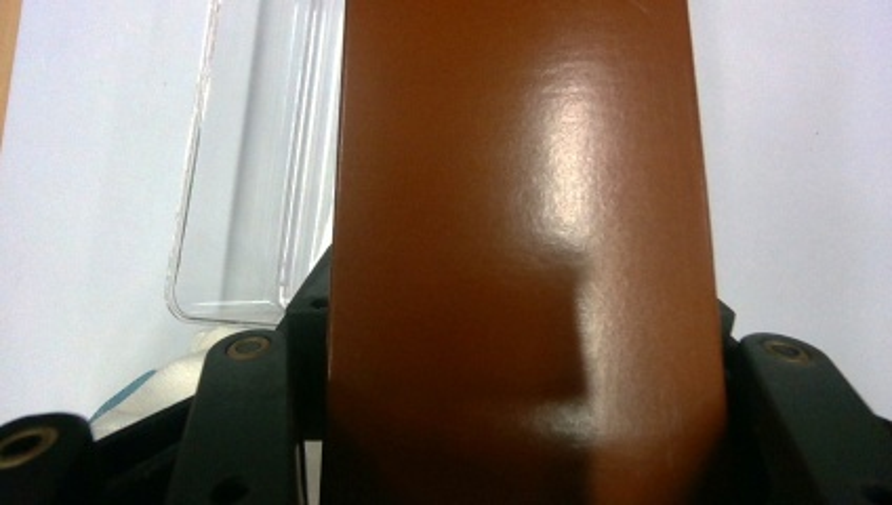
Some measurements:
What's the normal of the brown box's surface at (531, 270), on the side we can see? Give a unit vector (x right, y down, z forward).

(-0.03, -0.09, -1.00)

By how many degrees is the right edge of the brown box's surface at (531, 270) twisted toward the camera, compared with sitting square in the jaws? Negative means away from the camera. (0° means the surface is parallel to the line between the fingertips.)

1

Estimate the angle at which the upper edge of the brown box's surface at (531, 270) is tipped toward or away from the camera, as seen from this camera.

away by 3 deg

